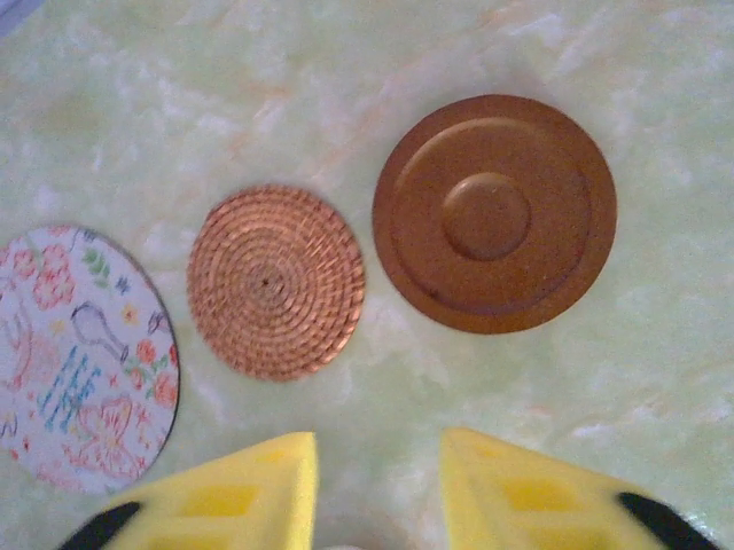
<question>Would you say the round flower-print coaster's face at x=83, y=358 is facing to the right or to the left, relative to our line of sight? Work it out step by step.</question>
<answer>Normal (right, down, forward): (-0.29, 0.02, -0.96)
Result: To the left</answer>
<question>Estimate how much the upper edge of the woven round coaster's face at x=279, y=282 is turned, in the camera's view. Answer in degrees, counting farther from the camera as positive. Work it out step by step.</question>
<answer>Normal (right, down, forward): (-0.30, 0.04, -0.95)
Result: -3</answer>
